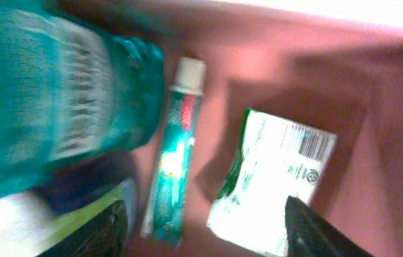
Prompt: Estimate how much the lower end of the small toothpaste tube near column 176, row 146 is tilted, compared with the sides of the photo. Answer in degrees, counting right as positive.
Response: -11

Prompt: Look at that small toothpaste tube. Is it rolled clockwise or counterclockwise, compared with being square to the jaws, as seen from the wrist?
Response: clockwise

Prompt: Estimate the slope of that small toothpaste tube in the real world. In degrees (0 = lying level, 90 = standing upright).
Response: 6 degrees

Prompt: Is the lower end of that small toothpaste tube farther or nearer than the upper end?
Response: farther

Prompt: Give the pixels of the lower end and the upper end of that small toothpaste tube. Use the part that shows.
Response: column 157, row 241 and column 194, row 59

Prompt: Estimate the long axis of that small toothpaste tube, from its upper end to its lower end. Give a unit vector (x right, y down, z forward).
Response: (-0.22, 0.94, 0.27)

